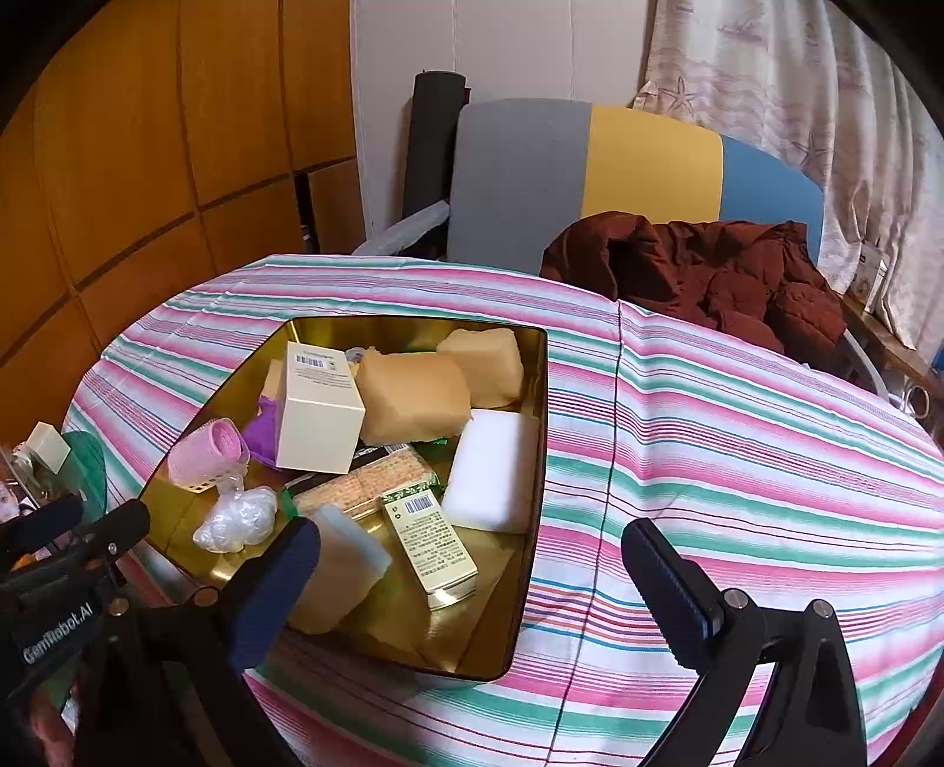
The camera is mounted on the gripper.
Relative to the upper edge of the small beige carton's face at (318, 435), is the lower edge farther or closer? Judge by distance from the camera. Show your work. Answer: Normal (right, down, forward): (0.41, 0.46, -0.79)
Result: Farther
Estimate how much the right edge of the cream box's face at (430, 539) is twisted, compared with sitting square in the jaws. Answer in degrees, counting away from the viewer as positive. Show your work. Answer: Normal (right, down, forward): (0.04, -0.82, -0.57)
Line between the fingertips: (1.00, 0.00, 0.01)
Result: 2
